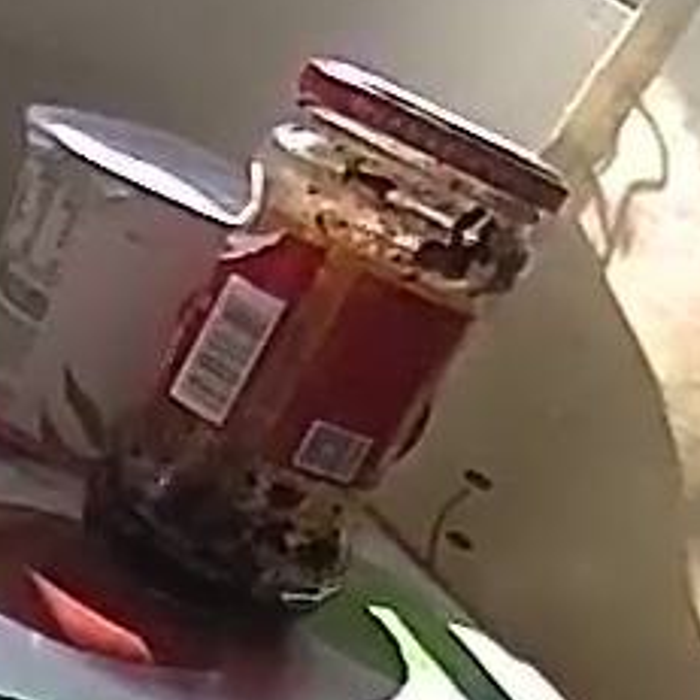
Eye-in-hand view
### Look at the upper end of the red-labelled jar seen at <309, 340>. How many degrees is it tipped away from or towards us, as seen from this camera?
towards us by 10 deg

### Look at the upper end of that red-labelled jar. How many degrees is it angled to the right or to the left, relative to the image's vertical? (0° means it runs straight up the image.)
to the right by 27 deg

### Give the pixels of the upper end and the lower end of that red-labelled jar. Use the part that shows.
<433, 99> and <189, 587>

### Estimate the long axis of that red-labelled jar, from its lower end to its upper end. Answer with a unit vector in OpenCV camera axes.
[0.43, -0.89, -0.17]

